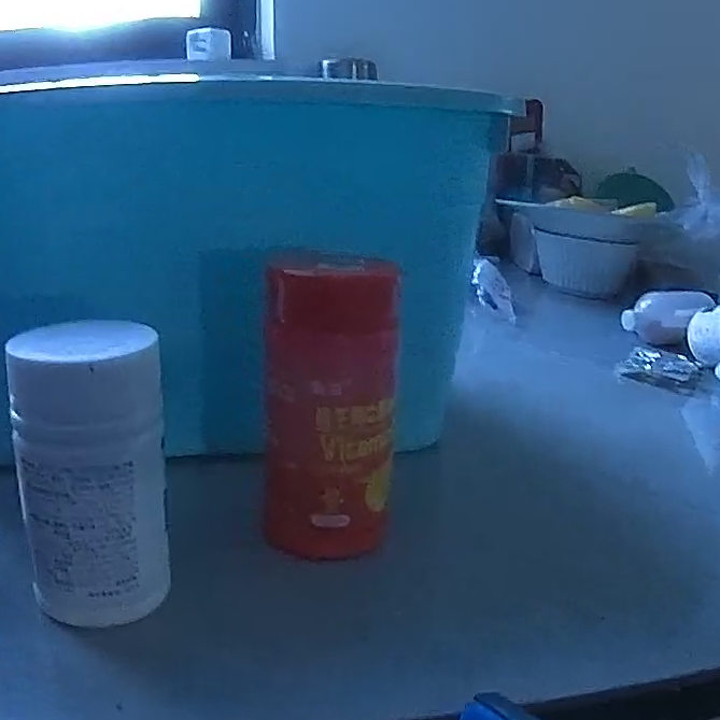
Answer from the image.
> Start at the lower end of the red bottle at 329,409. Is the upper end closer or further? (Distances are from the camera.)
closer
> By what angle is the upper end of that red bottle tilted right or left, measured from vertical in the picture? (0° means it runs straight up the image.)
right by 1 degree
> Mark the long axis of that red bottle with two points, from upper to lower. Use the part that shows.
330,258 and 325,561
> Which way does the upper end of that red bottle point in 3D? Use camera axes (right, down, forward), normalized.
[0.03, -0.97, -0.26]
